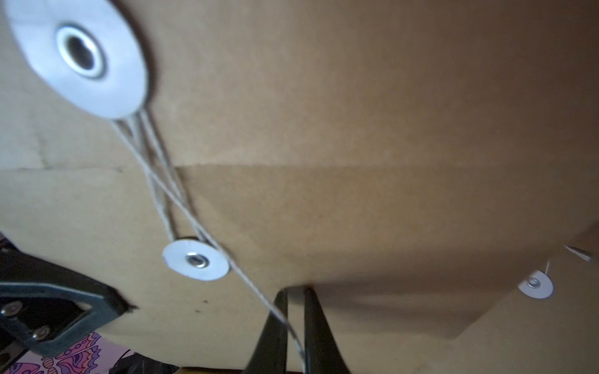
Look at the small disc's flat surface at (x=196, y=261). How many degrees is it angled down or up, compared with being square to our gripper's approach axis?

14° down

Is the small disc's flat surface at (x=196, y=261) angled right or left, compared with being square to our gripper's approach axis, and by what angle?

4° left

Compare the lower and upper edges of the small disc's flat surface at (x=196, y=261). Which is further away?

Lower

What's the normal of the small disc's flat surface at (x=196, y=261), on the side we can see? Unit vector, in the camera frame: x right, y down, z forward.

x=-0.05, y=0.66, z=-0.75

